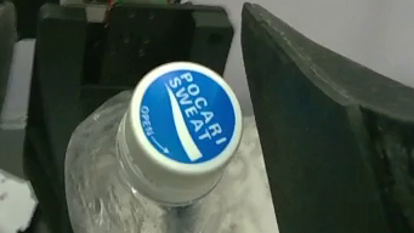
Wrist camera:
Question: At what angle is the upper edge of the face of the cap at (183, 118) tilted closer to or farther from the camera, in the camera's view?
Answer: Farther by 17 degrees

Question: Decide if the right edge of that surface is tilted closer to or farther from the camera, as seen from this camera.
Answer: Farther

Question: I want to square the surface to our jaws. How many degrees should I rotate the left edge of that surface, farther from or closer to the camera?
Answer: Turn it farther from the camera by 8 degrees

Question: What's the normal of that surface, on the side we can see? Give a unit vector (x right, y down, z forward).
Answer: [0.22, -0.29, -0.93]

